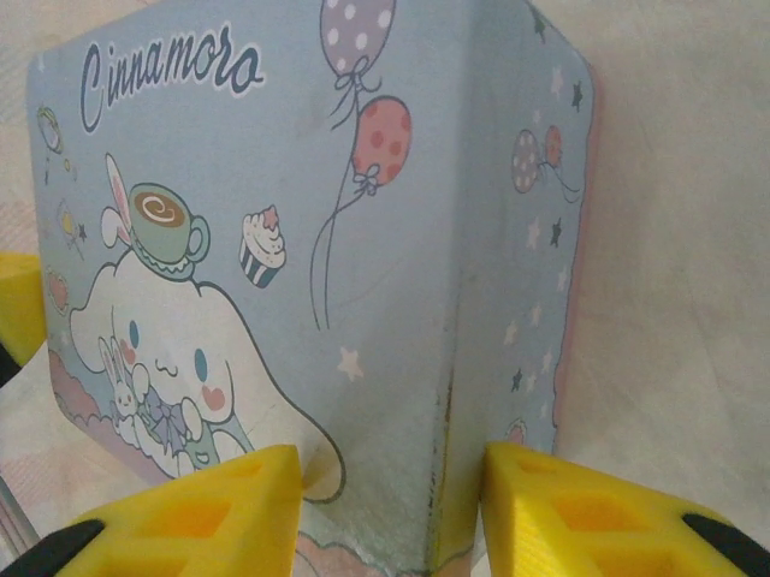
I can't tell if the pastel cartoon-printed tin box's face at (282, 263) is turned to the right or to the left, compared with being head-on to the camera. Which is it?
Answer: Left
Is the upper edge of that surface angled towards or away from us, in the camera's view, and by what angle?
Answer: 7° towards
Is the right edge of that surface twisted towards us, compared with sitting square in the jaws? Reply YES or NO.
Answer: YES
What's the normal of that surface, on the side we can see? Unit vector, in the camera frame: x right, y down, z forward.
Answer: [-0.62, 0.11, -0.78]
